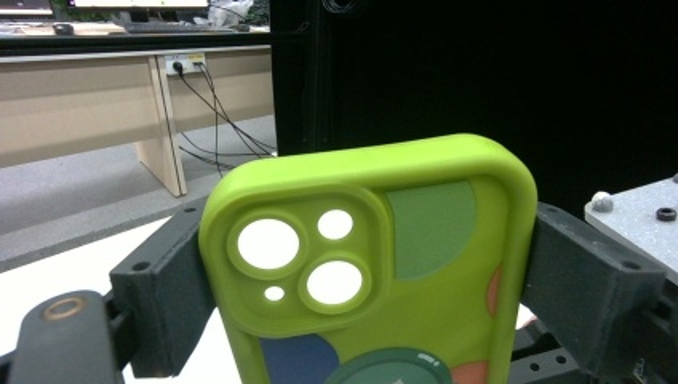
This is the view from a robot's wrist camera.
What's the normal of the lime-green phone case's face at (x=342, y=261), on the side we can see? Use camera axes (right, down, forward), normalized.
(0.11, 0.33, -0.94)
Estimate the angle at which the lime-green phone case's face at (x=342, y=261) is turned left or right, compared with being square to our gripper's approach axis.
right by 6 degrees
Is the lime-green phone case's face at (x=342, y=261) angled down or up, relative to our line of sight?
down
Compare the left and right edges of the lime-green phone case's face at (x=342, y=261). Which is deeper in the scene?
right
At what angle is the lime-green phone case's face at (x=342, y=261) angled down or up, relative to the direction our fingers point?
down by 2 degrees
